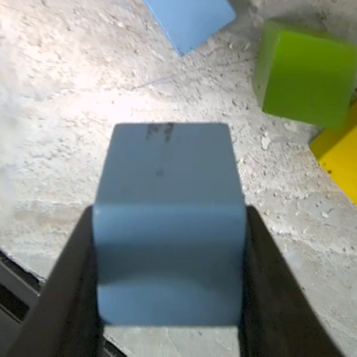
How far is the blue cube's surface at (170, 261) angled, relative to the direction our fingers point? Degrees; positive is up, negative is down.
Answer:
19
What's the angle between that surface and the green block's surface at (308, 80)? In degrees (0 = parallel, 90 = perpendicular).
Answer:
3°.
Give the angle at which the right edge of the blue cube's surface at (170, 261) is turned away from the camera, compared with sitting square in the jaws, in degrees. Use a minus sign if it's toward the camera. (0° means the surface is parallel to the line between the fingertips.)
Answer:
-2
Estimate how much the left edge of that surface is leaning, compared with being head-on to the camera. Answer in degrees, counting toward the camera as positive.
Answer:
-2
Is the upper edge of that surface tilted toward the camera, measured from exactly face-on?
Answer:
Yes.
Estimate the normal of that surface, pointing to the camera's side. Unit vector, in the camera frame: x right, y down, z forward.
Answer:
x=0.00, y=0.49, z=-0.87
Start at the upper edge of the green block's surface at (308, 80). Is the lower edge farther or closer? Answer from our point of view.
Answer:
Farther.
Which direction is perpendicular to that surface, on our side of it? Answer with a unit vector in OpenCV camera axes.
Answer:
x=-0.05, y=0.50, z=-0.86
